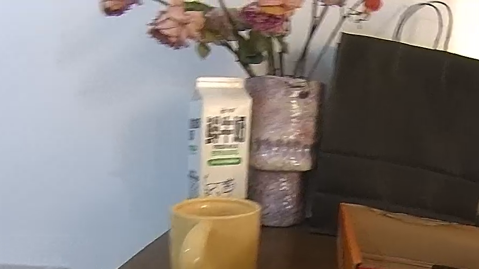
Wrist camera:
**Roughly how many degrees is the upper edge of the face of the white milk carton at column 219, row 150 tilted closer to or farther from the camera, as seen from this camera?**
4 degrees closer to the camera

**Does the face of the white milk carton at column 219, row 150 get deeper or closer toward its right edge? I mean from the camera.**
Deeper

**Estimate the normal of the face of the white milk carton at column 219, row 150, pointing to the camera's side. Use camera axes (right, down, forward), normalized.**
x=0.37, y=0.04, z=-0.93

